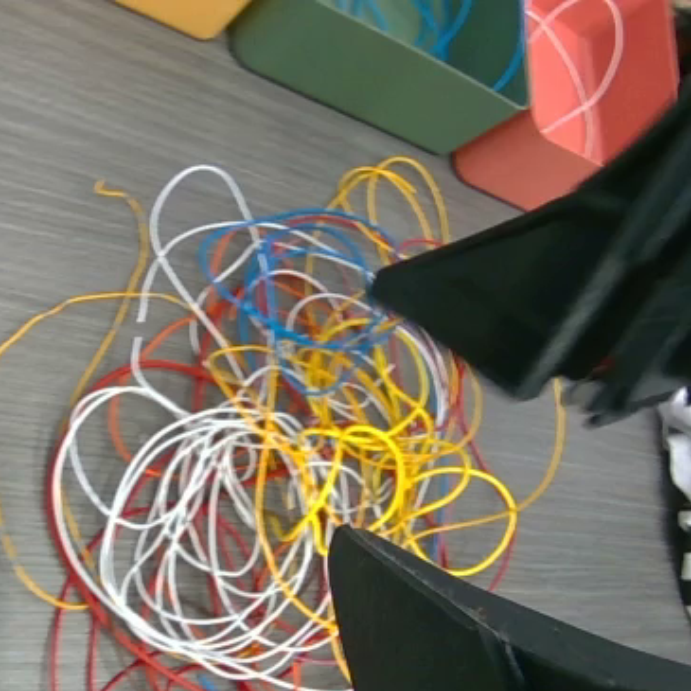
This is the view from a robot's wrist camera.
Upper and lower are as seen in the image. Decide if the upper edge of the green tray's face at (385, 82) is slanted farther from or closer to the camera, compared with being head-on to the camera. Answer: closer to the camera
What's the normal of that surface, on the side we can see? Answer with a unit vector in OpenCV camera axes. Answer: [0.03, 0.94, -0.33]
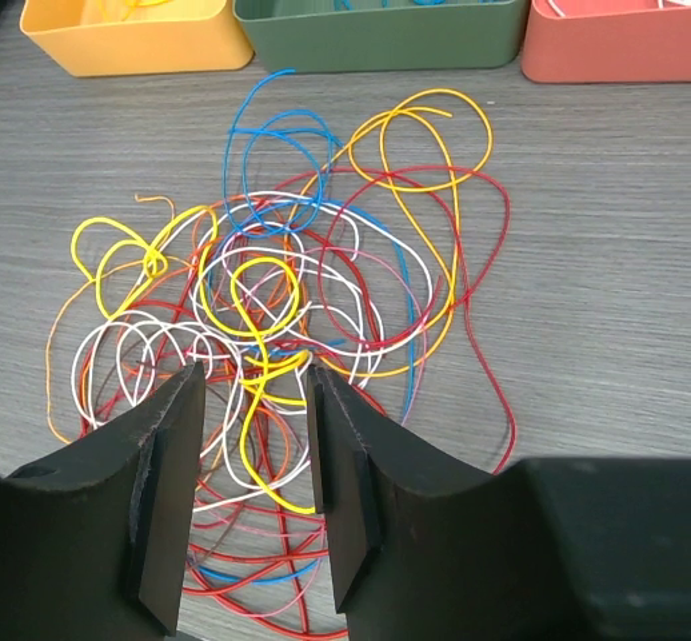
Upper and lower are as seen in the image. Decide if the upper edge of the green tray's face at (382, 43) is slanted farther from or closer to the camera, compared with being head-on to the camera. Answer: closer to the camera
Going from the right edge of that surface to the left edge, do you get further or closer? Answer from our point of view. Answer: further
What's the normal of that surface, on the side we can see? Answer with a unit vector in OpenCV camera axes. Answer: [-0.17, 0.98, -0.13]
